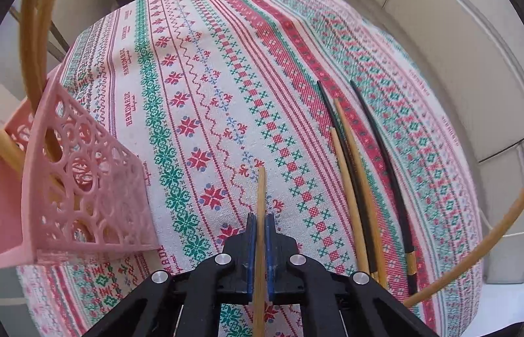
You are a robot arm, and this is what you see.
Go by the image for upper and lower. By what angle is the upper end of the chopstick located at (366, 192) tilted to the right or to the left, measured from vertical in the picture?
14° to the left
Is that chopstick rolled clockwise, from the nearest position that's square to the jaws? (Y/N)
N
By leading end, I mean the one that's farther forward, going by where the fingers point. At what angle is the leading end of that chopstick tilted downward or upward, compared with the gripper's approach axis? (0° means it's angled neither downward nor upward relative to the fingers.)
58° upward
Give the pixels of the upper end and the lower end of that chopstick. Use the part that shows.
(334, 98) and (383, 289)
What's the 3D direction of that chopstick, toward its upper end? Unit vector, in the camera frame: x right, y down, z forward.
x=-0.19, y=-0.94, z=0.29
